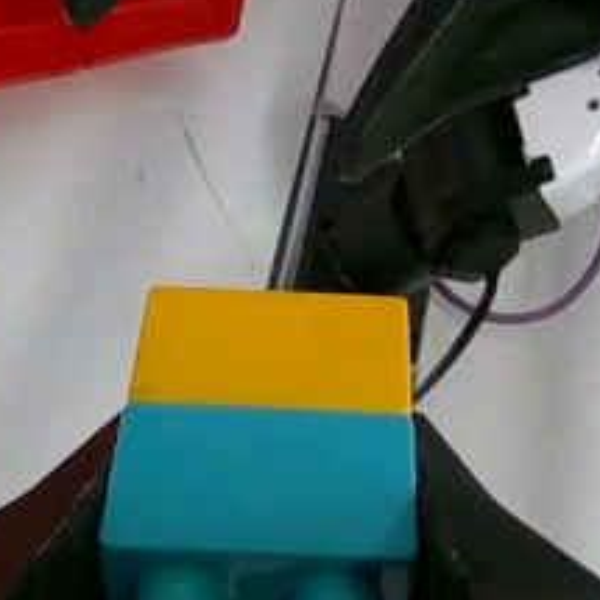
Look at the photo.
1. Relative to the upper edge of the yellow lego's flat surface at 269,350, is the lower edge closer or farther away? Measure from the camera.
Closer.
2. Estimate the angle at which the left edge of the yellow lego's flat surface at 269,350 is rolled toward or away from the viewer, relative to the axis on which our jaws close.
Toward the viewer by 2°.
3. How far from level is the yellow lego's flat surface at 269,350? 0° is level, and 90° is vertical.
42°.
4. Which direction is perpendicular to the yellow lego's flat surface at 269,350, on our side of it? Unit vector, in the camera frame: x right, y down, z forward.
(0.03, -0.72, -0.69)
